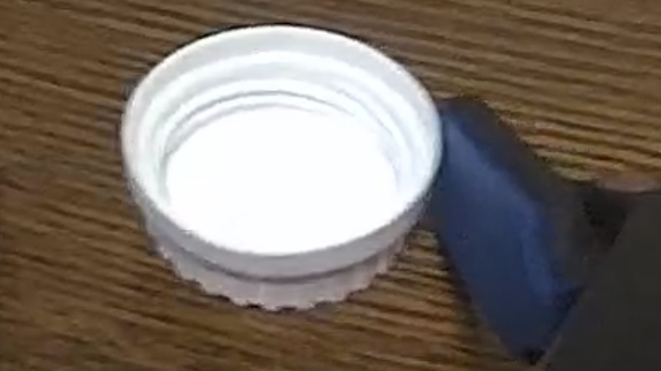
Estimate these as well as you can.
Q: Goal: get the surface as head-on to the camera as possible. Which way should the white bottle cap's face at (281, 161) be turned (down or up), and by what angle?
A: Turn it 13 degrees down
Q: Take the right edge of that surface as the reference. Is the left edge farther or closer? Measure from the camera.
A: Farther
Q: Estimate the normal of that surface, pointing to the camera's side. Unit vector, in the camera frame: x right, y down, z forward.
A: (-0.15, -0.20, -0.97)
